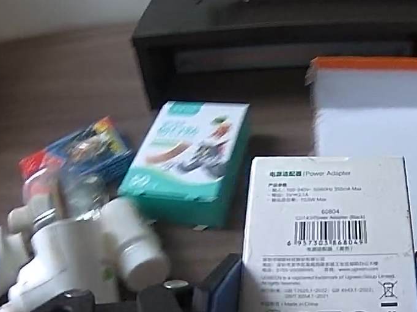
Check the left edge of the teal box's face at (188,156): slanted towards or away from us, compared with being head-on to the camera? away
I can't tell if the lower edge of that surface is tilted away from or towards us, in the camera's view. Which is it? towards
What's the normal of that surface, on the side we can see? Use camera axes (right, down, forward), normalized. (-0.17, -0.73, -0.66)
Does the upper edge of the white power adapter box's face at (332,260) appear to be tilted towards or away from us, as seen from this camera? away
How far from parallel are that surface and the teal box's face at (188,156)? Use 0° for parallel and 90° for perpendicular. 12 deg
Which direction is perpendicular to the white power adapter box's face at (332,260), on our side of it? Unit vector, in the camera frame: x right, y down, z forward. (-0.23, -0.57, -0.79)
